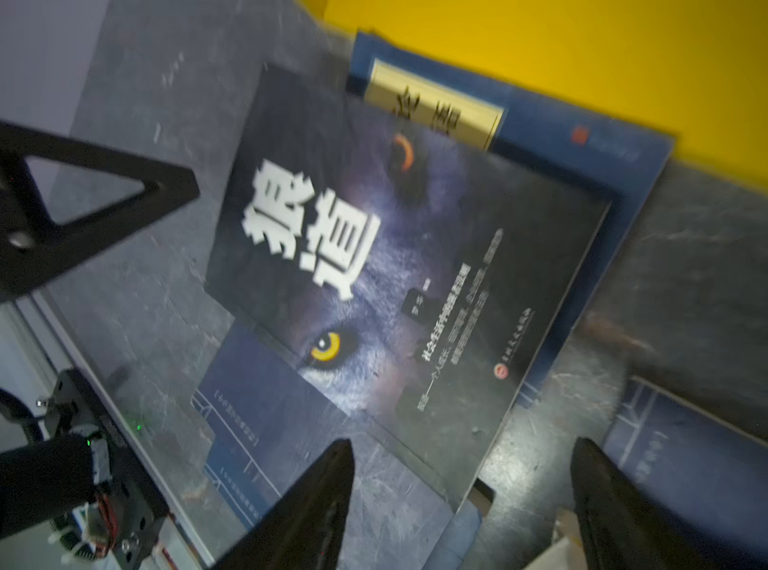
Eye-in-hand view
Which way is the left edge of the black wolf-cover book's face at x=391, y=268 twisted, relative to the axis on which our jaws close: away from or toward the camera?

away

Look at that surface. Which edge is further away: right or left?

left

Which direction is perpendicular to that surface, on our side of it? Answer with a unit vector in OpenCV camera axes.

x=-0.53, y=0.00, z=-0.85

